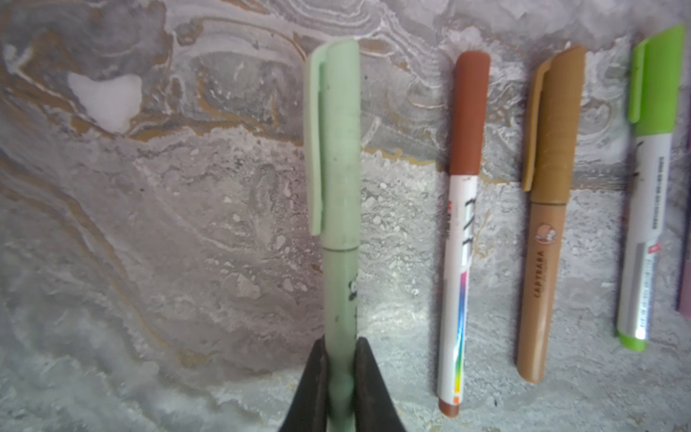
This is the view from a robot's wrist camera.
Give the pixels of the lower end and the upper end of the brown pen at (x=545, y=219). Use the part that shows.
(x=530, y=382) and (x=559, y=49)
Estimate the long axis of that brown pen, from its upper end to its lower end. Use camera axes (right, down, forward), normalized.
[0.03, 0.99, 0.16]
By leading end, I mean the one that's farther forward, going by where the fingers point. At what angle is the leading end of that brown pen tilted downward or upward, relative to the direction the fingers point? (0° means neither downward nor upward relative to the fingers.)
Up by 72 deg.
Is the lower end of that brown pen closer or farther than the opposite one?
Farther.
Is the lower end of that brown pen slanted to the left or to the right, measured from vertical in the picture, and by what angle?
Left by 5 deg.
